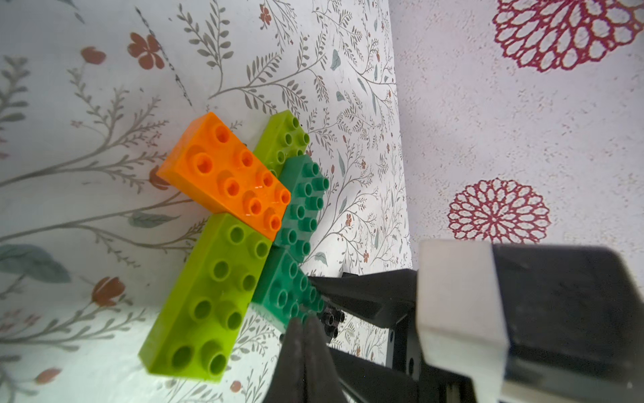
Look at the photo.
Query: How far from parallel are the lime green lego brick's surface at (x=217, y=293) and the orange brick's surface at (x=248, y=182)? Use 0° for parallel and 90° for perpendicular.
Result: 9°.
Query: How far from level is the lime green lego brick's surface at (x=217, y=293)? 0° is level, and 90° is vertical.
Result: 13°.
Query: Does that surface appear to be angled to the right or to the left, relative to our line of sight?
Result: Right.
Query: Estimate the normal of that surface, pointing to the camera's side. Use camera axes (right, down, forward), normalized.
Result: (0.70, -0.07, -0.71)
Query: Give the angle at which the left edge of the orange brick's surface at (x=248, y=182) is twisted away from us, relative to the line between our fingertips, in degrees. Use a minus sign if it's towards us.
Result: -50
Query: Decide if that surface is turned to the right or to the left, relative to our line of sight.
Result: Right.
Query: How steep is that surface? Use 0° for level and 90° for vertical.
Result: 4°.
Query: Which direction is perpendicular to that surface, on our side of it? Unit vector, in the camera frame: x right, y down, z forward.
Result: (0.80, -0.04, -0.60)
